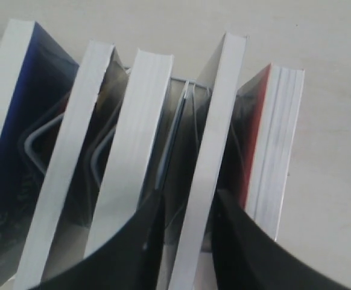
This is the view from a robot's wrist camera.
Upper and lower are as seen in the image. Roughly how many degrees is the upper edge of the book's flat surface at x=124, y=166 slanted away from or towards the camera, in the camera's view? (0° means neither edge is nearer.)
0°
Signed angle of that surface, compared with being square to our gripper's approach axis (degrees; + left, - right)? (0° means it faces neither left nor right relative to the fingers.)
-1
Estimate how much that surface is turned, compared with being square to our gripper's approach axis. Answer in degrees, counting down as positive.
-27
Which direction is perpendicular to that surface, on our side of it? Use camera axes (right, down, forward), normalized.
[-0.02, -0.07, -1.00]
